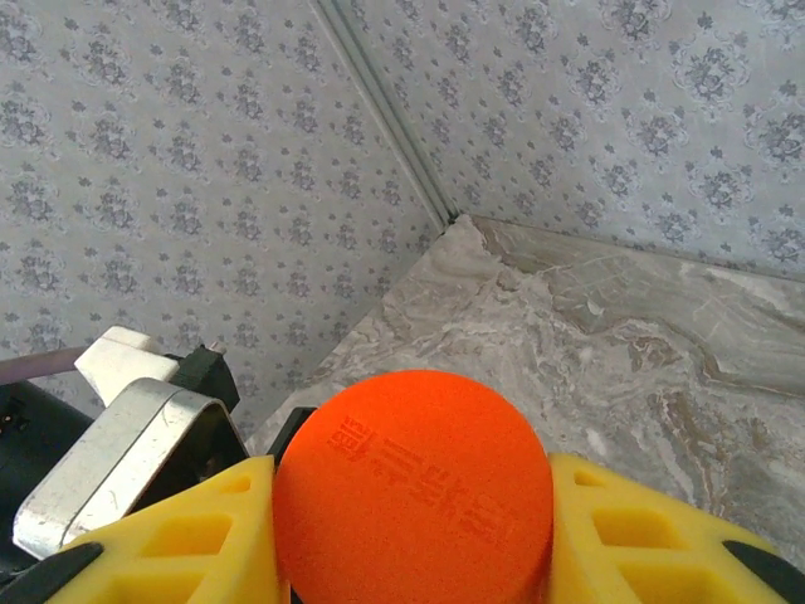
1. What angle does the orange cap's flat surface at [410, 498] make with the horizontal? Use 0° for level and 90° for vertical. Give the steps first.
Normal (right, down, forward): (-0.04, -0.62, -0.79)
Up: (-0.46, -0.65, -0.60)
Result: 27 deg
